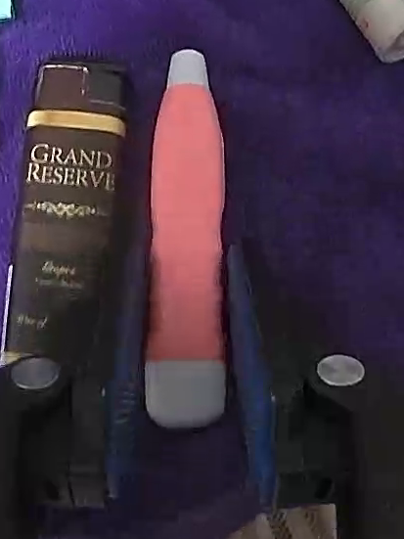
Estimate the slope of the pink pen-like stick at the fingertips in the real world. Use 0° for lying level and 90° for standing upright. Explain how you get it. Ends: upper column 189, row 50; lower column 184, row 429
Axis, lower to upper (right, down, forward): x=0.00, y=-0.96, z=0.29
Up: x=0.15, y=-0.18, z=-0.97
Result: 6°
